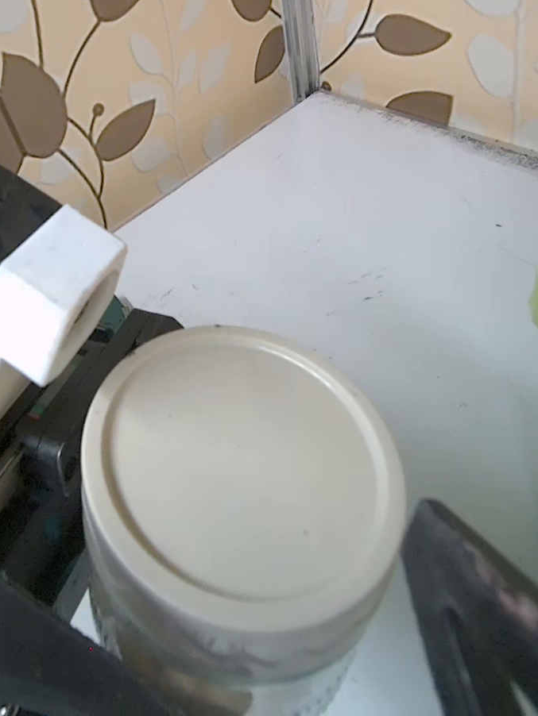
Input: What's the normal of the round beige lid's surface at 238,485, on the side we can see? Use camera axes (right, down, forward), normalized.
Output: (0.16, -0.62, -0.77)
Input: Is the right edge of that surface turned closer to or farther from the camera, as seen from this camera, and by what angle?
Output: 8° farther
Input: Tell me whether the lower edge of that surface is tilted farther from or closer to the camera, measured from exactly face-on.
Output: Closer
